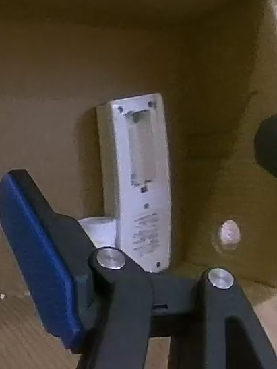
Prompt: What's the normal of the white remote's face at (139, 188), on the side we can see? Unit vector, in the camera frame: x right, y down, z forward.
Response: (0.61, 0.04, -0.79)

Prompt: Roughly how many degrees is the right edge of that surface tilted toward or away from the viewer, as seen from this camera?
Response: away from the viewer by 38 degrees

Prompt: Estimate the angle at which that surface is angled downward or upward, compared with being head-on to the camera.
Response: downward by 4 degrees

